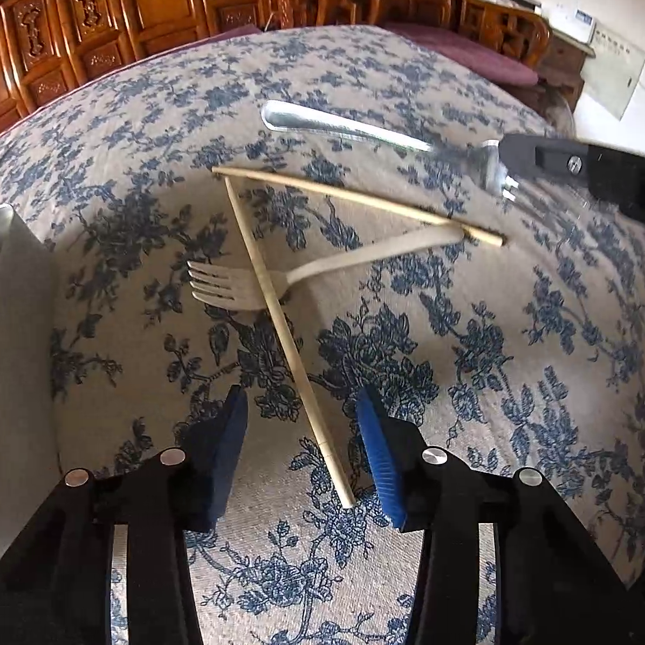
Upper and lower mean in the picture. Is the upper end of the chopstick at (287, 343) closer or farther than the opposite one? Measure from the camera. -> Farther
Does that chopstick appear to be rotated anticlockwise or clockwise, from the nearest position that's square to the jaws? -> Anticlockwise
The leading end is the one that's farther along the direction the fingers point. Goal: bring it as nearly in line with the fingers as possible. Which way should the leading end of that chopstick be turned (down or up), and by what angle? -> Turn it down by 45°
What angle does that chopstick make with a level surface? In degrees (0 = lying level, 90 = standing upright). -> 1°
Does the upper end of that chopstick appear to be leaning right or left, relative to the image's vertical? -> Left
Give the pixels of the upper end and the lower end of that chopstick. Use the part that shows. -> (227, 176) and (351, 507)
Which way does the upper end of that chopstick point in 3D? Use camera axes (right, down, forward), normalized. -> [-0.37, -0.84, 0.41]
